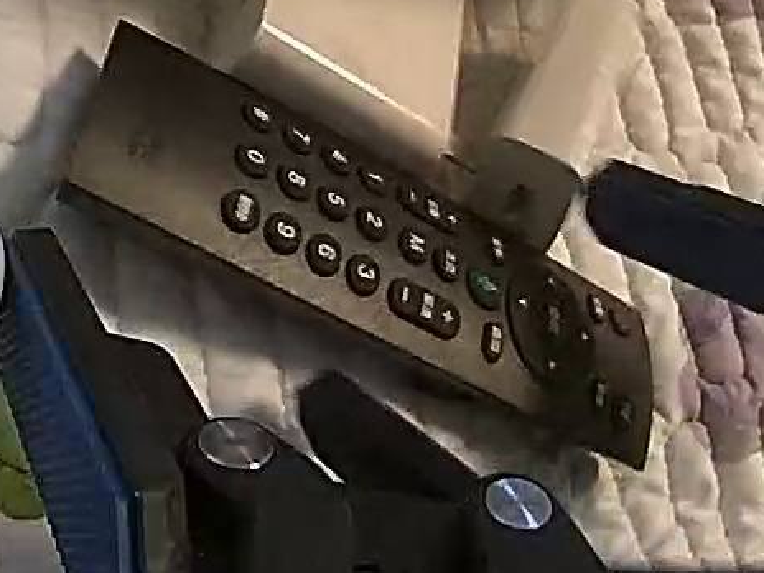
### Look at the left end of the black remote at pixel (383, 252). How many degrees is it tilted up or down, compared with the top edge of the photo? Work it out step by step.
Ends: left (87, 83); right (666, 423)
Result: up by 30 degrees

